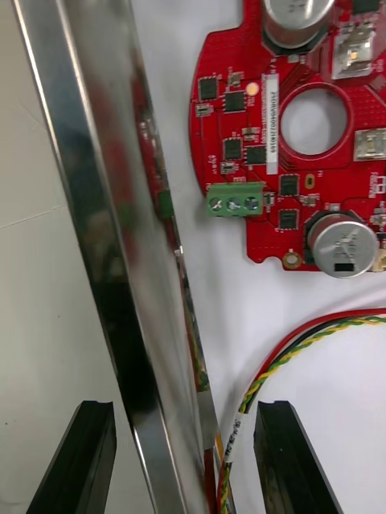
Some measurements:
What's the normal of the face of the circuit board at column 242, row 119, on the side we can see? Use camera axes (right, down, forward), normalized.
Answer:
x=-0.21, y=0.29, z=-0.93
